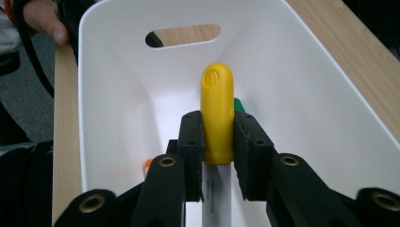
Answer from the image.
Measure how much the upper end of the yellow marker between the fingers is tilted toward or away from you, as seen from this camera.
Away by 6°

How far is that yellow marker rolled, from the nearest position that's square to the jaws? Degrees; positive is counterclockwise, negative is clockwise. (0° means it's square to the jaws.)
0

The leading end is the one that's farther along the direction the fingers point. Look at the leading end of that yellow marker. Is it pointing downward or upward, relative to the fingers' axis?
Up

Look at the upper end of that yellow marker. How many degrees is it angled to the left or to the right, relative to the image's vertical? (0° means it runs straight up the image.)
0°

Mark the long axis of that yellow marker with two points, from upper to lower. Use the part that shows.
<217, 62> and <218, 163>

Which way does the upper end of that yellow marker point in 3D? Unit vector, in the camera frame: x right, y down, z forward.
[0.00, -1.00, 0.10]

